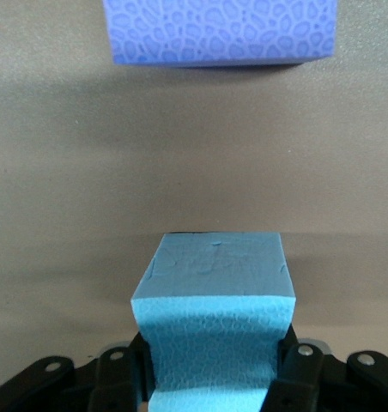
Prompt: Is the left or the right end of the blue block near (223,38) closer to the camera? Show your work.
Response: Ends: right (334,38); left (109,39)
Axis, left to right (right, down, forward): [0.98, 0.03, -0.21]
Result: right

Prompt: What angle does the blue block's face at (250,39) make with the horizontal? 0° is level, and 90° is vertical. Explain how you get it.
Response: Normal (right, down, forward): [-0.23, 0.45, -0.86]
Up: [-0.18, 0.36, -0.91]
Result: 7°

